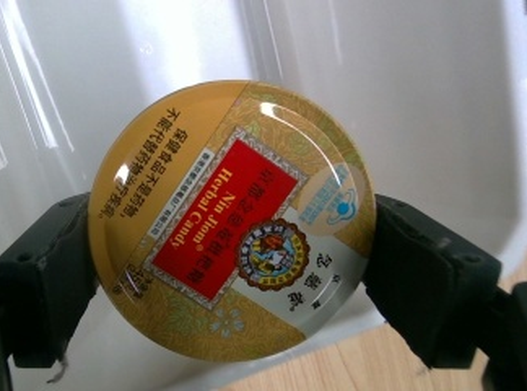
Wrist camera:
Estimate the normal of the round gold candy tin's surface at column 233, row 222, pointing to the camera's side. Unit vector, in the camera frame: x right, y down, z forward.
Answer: x=0.18, y=0.19, z=-0.97
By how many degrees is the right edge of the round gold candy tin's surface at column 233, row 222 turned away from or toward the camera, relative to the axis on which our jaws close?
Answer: 0°
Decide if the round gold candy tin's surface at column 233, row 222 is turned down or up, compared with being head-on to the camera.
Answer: down
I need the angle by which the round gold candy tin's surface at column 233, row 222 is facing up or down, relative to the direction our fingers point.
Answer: up by 7°
